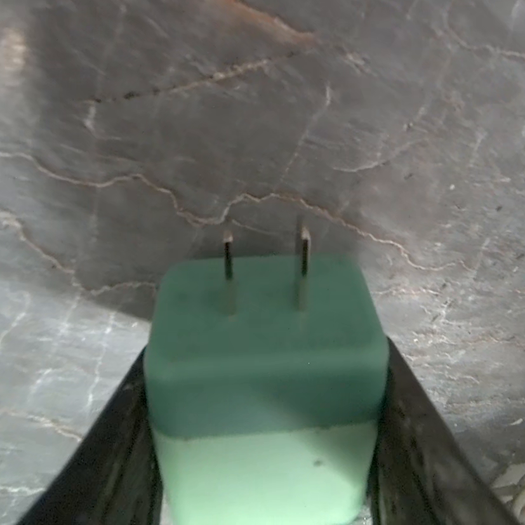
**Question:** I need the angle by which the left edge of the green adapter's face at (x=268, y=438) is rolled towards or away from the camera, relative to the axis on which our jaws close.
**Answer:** Towards by 5 degrees

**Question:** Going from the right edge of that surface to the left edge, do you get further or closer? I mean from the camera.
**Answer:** Closer

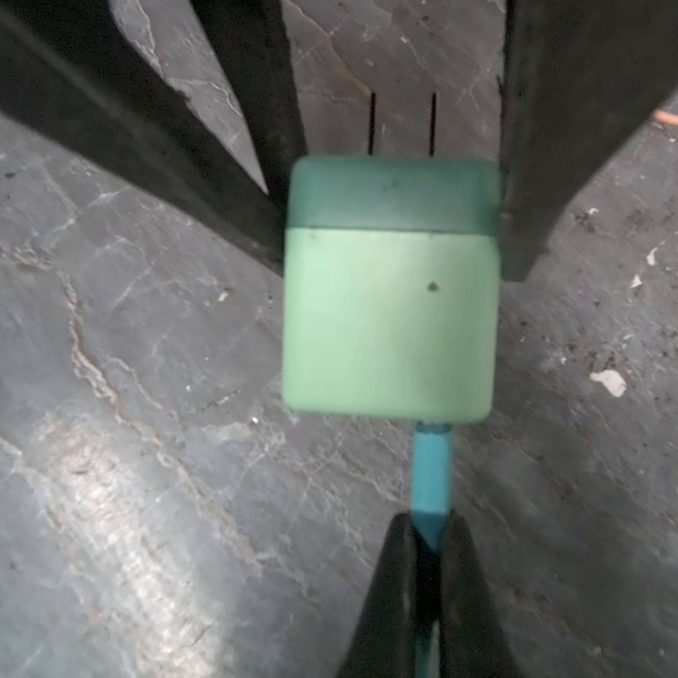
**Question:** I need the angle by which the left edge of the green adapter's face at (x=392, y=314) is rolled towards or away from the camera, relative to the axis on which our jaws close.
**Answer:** Away by 1 degree

